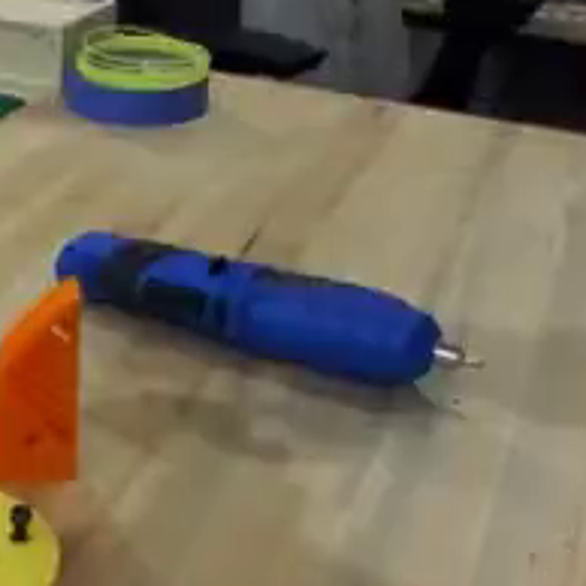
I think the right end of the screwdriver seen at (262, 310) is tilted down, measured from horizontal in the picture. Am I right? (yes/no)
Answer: Yes.
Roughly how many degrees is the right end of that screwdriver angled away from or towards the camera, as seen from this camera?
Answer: 19 deg towards the camera.
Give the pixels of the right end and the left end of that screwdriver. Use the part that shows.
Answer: (474, 367) and (58, 255)
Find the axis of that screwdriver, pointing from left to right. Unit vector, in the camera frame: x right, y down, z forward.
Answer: [0.92, 0.25, -0.29]
